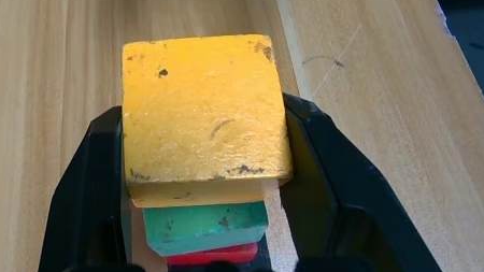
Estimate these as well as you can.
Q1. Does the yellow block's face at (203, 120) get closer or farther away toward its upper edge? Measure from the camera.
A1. farther away

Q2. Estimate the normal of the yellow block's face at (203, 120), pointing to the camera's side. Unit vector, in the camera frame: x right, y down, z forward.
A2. (0.14, -0.30, -0.94)

